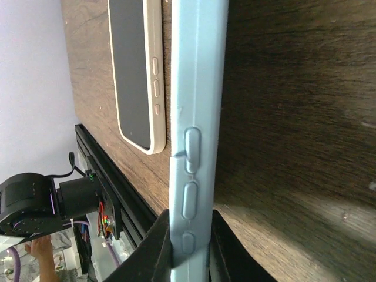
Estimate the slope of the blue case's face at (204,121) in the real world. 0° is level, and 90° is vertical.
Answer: 58°
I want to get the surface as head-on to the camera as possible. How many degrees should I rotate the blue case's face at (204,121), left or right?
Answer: turn it left by 5°
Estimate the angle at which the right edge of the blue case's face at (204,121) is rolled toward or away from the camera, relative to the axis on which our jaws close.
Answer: away from the camera by 2°
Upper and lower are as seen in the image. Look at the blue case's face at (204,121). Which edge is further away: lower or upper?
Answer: the lower edge
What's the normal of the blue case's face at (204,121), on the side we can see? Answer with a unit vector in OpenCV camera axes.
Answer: [0.02, 0.27, -0.96]
